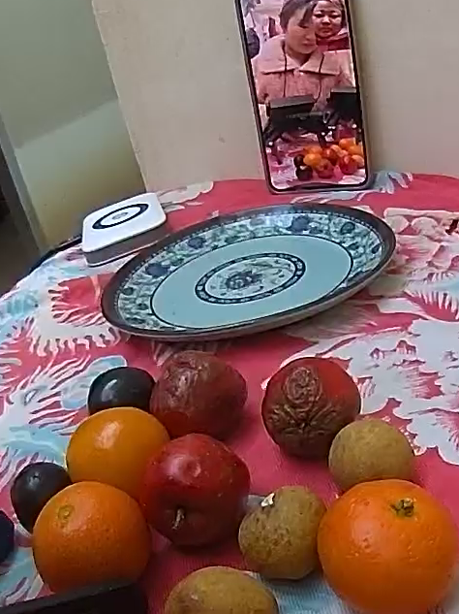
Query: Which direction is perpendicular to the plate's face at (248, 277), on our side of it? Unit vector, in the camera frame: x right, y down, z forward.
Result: x=-0.24, y=-0.85, z=-0.46
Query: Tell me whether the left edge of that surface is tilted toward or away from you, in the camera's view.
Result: Away.
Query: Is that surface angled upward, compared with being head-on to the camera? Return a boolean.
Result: True
